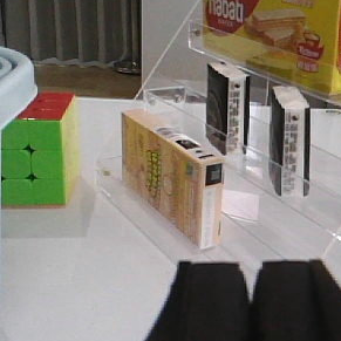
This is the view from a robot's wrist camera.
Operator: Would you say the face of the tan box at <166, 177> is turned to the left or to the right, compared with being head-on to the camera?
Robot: left
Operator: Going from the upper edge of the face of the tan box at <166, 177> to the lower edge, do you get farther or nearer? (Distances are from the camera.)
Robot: farther
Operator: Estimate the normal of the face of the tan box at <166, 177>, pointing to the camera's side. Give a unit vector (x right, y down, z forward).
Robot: [-0.87, 0.17, -0.45]
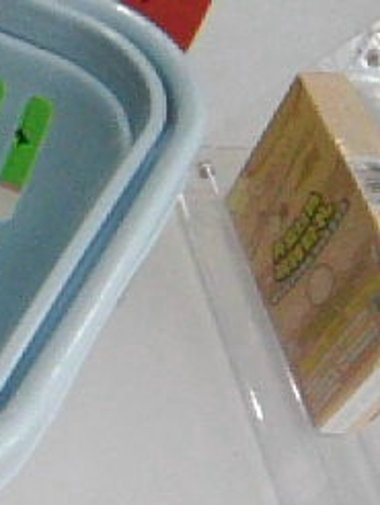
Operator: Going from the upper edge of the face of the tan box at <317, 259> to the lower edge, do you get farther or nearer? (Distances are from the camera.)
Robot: nearer
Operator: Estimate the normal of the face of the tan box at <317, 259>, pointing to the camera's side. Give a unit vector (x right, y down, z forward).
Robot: [-0.89, -0.08, -0.44]
